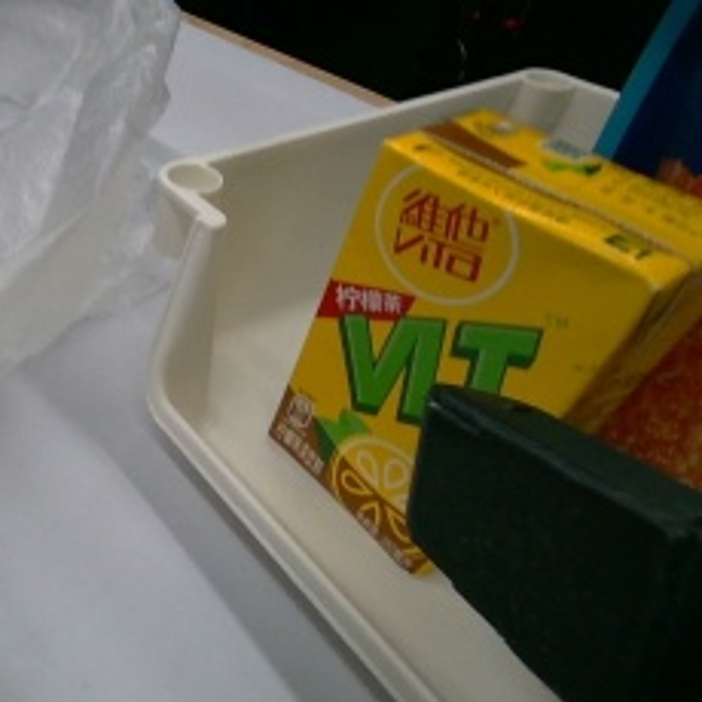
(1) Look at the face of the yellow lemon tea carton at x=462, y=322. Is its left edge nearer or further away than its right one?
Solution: Further away.
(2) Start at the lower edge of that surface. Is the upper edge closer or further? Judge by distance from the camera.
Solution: Closer.
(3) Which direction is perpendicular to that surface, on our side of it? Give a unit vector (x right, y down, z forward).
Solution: x=-0.63, y=0.33, z=-0.71
